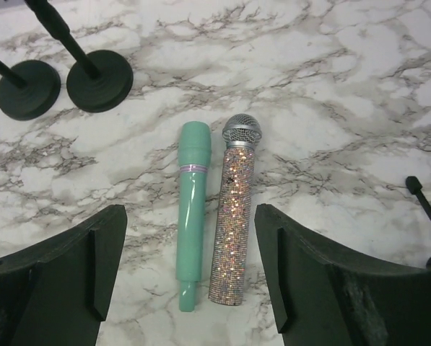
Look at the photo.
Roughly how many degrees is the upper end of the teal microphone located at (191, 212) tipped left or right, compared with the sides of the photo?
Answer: right by 3 deg
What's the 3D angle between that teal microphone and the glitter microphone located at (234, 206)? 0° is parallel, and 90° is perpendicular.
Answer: 4 deg
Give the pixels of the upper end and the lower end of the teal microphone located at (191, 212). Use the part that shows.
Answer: (196, 121) and (185, 311)
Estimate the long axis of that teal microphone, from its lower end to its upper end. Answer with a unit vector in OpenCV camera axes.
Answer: [0.04, -0.98, 0.20]
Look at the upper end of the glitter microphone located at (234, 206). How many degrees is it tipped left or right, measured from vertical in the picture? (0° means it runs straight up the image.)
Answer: right by 5 deg
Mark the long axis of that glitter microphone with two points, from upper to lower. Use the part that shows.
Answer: (242, 114) and (225, 304)
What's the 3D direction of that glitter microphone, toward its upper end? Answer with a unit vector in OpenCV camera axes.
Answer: [0.10, -0.98, 0.20]
